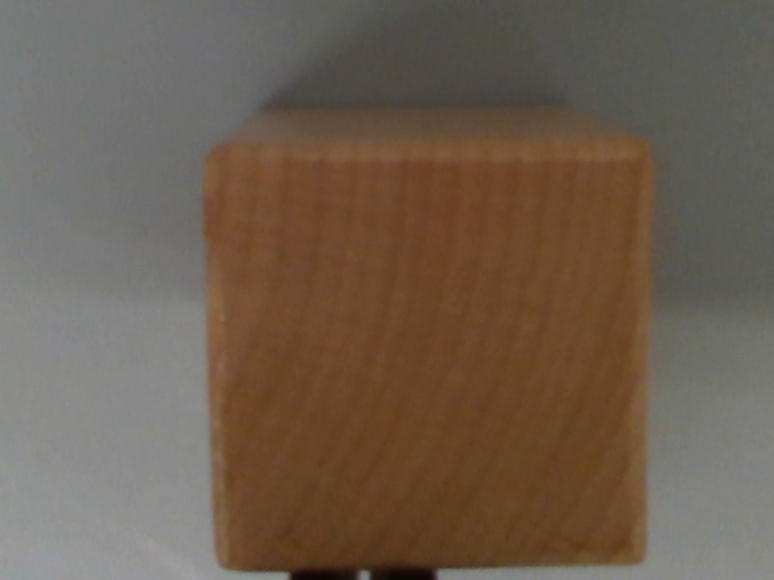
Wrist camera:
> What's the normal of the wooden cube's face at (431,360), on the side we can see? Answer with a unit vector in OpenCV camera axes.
x=-0.01, y=0.25, z=-0.97
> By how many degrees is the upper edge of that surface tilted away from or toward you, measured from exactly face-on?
18 deg toward me
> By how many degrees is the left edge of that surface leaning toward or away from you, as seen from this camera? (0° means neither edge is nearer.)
2 deg toward me
